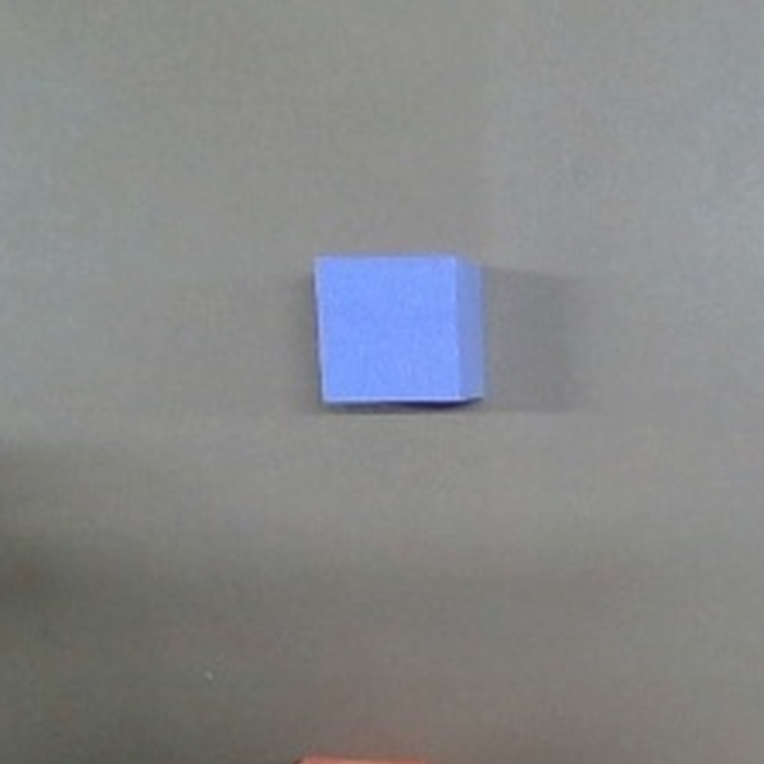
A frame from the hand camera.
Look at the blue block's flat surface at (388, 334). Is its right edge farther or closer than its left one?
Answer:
Closer.
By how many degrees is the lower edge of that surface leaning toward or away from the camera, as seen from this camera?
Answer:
Away by 2°.
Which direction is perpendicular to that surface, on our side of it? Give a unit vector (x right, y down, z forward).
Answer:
x=-0.27, y=0.07, z=-0.96
